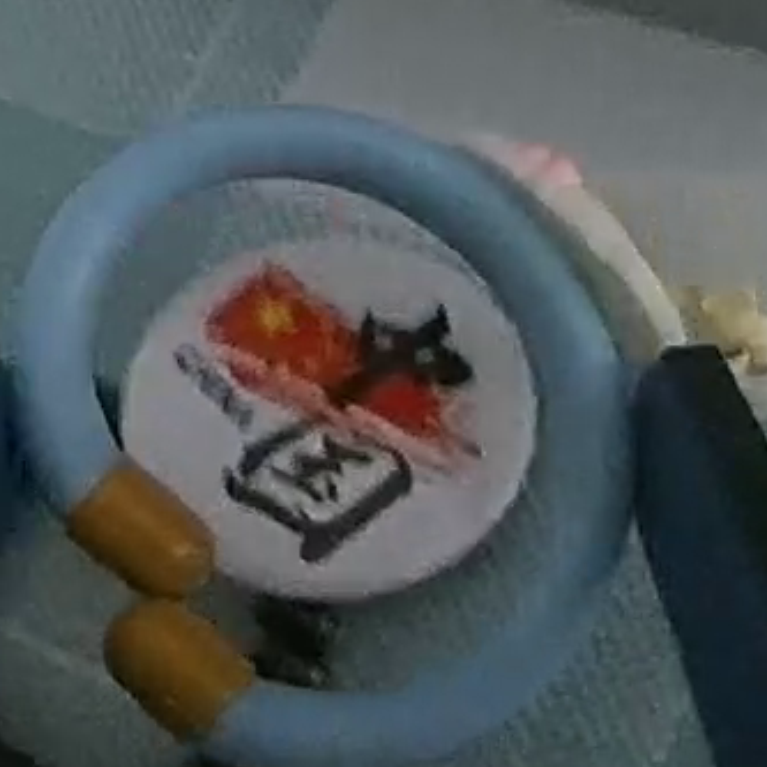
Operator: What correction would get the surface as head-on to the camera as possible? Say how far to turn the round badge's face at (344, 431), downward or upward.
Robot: turn it down by 14°
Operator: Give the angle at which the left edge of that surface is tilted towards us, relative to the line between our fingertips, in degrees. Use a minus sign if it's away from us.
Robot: -8
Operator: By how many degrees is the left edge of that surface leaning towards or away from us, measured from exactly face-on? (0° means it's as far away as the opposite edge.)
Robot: away by 8°
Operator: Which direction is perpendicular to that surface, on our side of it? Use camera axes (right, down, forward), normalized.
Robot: [-0.11, -0.27, -0.96]
